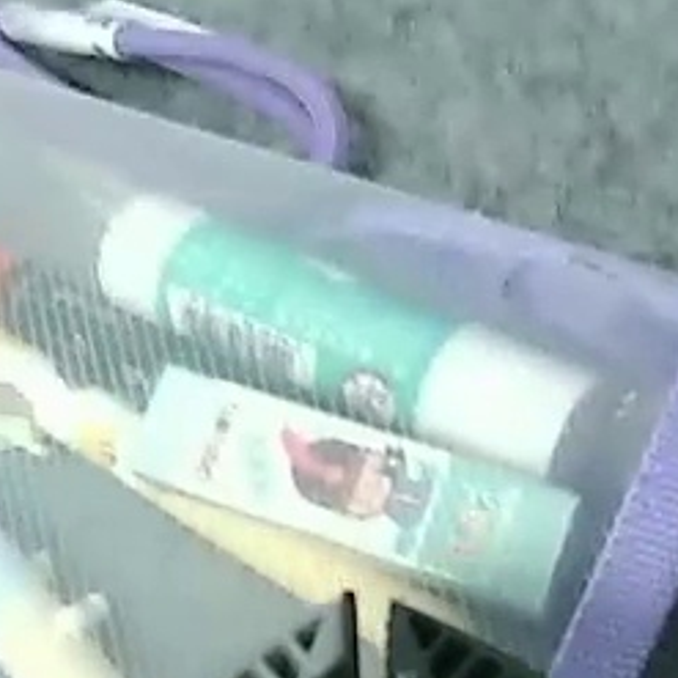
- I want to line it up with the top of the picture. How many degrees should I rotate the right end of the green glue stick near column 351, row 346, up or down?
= Turn it up by 22°.
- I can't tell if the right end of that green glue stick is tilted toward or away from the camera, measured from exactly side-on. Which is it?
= Toward.
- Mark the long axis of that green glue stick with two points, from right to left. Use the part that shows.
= column 590, row 443 and column 99, row 244
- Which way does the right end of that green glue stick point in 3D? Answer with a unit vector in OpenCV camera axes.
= (0.80, 0.33, -0.50)
